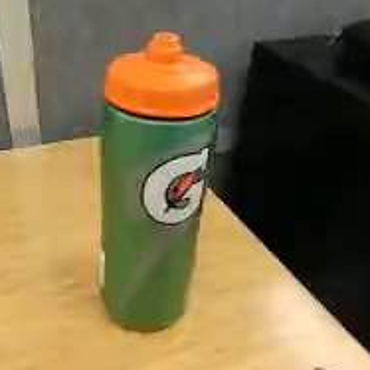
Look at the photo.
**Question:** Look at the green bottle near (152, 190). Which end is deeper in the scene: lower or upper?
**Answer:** The lower end.

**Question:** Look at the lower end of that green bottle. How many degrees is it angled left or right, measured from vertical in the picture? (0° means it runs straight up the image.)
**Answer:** Left by 6°.

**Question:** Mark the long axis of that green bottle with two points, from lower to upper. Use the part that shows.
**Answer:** (136, 331) and (169, 32)

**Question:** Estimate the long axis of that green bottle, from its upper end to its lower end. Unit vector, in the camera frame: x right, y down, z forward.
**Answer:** x=-0.13, y=0.86, z=0.50

